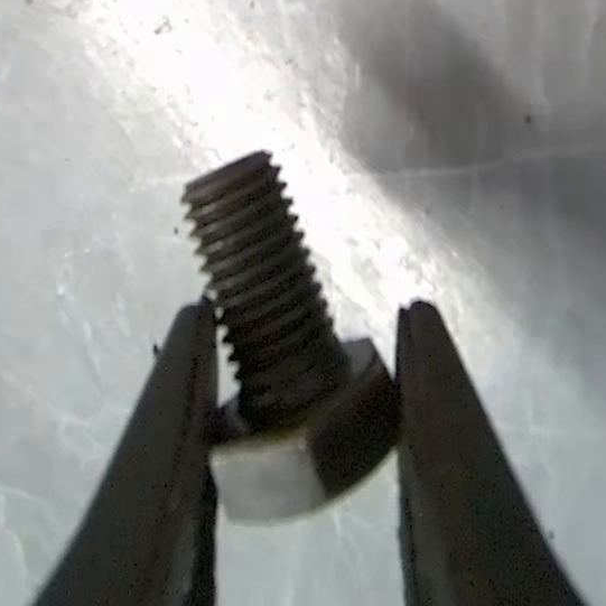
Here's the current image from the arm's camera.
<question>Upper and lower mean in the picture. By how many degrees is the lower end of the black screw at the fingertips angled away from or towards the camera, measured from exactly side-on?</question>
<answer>Towards by 3°</answer>
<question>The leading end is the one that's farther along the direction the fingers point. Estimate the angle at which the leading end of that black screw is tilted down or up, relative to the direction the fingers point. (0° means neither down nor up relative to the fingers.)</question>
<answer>Up by 36°</answer>
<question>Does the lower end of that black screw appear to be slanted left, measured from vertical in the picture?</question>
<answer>Nope</answer>
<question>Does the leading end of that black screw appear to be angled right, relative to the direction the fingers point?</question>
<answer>Nope</answer>
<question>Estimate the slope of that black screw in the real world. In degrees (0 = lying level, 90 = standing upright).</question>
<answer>23°</answer>
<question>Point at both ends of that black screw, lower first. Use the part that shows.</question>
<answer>[304, 415] and [227, 164]</answer>
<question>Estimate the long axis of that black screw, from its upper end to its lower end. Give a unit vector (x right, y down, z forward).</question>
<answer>(0.36, 0.93, -0.02)</answer>
